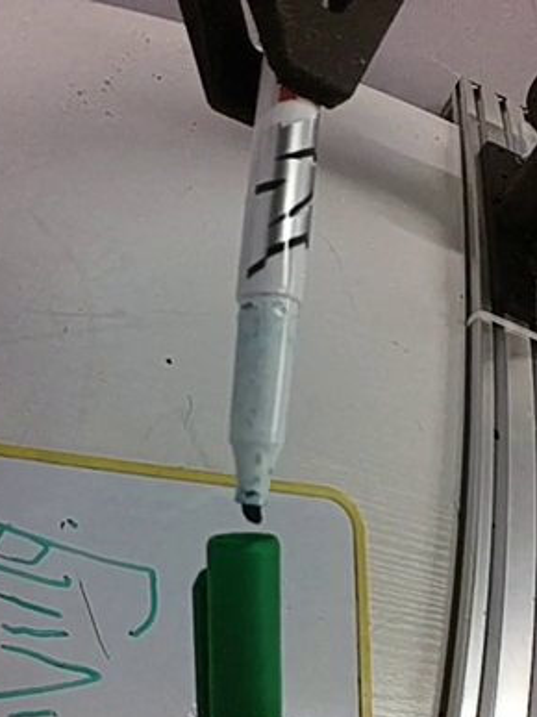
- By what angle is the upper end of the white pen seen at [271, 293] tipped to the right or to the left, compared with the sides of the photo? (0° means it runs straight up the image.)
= 5° right
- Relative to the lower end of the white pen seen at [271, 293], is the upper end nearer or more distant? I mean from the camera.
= More distant
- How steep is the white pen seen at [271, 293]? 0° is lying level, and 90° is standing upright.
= 28°
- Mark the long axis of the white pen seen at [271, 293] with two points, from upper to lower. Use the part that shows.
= [292, 66] and [250, 521]
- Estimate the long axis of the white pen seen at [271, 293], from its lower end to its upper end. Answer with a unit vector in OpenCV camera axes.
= [0.09, -0.99, 0.12]
